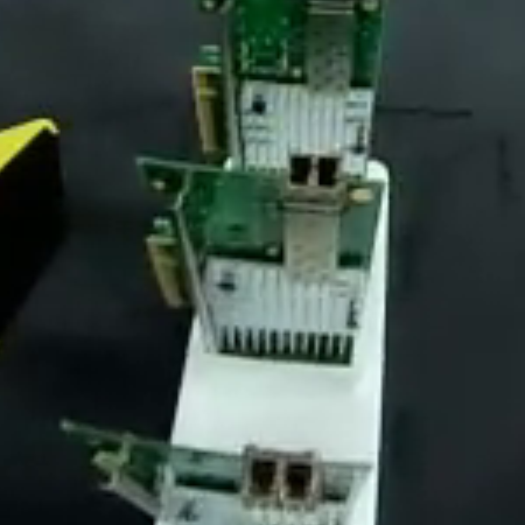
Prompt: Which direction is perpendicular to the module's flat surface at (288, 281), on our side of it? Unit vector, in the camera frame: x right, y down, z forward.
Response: [-0.12, 0.86, -0.49]

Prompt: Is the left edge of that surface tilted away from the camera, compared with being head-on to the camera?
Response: yes

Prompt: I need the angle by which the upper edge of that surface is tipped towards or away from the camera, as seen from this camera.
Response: 62° towards the camera

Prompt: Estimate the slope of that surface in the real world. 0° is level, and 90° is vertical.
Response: 88°

